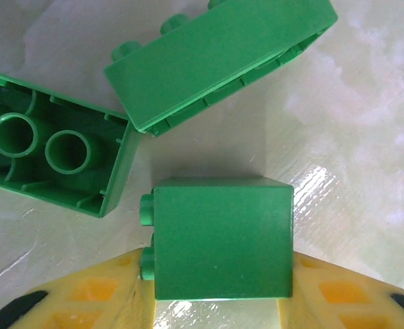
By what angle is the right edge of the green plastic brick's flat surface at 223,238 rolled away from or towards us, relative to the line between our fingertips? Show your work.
Normal (right, down, forward): (0.00, -0.01, -1.00)
Line between the fingertips: (1.00, 0.01, -0.06)
Result: Away by 3°
